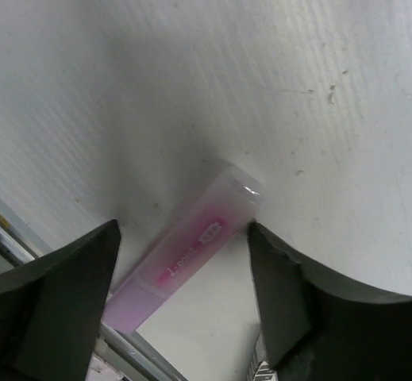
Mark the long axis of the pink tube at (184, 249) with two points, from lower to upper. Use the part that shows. (109, 327) and (252, 178)
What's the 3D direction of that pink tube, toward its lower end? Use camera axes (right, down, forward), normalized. [-0.65, 0.71, 0.27]
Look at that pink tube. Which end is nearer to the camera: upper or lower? Upper
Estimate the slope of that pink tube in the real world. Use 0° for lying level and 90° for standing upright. 12°
